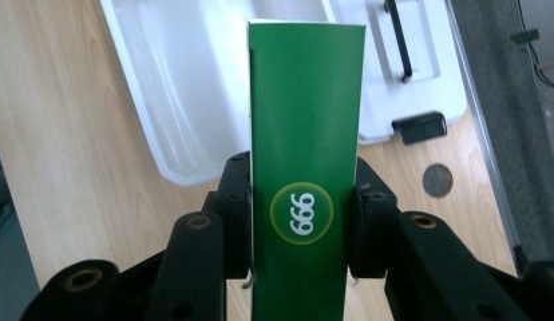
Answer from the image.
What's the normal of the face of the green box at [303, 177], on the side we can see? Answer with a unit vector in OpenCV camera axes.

[0.05, 0.21, -0.98]

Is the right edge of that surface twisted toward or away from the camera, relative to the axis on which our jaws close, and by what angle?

Away from the camera by 1 deg

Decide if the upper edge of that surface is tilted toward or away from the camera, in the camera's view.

Toward the camera

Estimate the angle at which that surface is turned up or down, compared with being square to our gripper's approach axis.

Up by 6 deg

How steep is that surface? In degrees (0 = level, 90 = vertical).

16 deg

